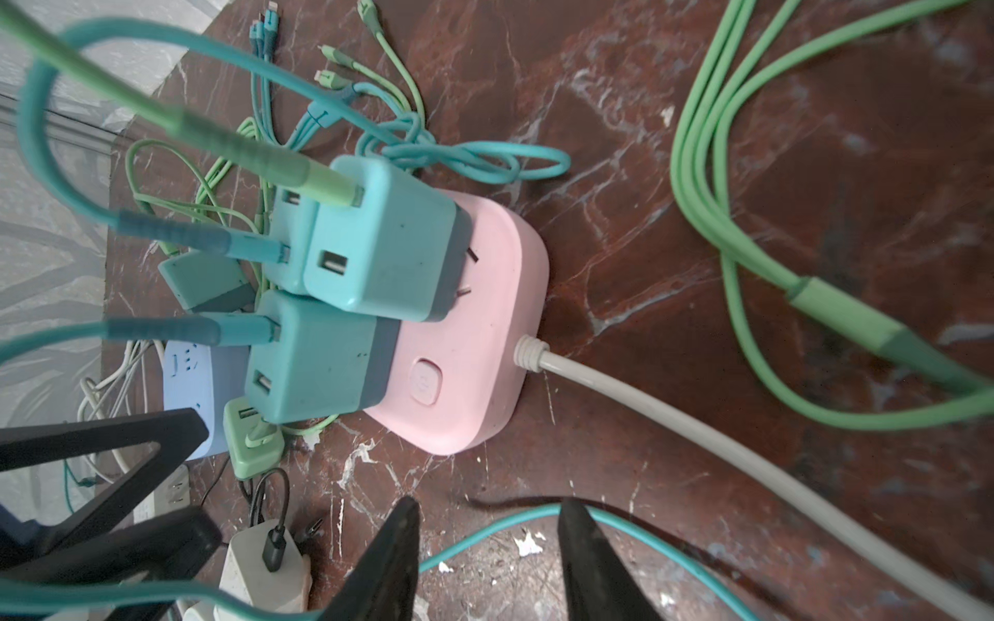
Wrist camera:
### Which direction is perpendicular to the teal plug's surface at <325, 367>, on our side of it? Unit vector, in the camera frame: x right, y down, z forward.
[0.78, 0.29, -0.55]

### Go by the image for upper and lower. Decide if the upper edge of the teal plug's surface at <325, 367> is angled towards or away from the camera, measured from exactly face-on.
towards

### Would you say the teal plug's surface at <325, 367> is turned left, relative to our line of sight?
no

